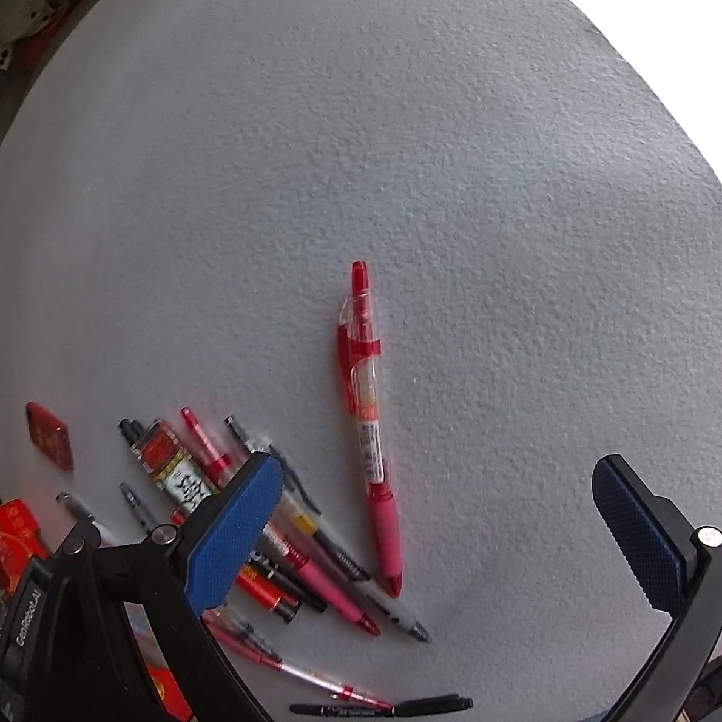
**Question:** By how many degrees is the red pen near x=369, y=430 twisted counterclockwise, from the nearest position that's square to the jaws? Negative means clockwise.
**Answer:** 6

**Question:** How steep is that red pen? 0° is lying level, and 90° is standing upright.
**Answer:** 3 degrees

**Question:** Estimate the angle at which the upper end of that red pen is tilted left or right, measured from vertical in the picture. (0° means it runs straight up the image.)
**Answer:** 8 degrees left

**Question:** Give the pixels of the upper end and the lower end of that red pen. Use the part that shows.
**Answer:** x=350, y=261 and x=398, y=596

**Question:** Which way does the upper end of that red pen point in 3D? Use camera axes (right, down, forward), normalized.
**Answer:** (-0.12, -0.99, -0.06)

